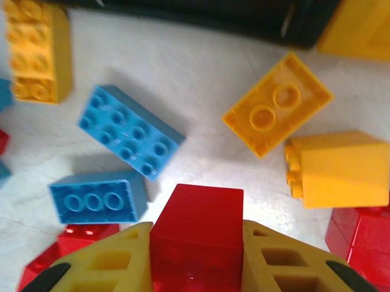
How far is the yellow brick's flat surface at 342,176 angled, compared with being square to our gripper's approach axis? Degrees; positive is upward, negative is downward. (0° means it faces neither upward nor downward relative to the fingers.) 13
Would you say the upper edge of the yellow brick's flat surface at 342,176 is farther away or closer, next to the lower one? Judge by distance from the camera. closer
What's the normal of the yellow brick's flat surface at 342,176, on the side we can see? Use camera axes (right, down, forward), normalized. [-0.21, 0.23, -0.95]
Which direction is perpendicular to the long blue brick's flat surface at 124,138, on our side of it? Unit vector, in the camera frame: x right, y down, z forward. [-0.21, 0.24, -0.95]
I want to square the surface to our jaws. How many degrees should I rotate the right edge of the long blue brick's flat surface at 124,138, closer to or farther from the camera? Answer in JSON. {"turn": "farther", "degrees": 12}
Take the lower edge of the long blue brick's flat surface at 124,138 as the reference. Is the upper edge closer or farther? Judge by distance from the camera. closer
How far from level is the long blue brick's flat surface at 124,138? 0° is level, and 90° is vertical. 1 degree
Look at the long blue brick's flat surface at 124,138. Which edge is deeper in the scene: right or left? the left edge
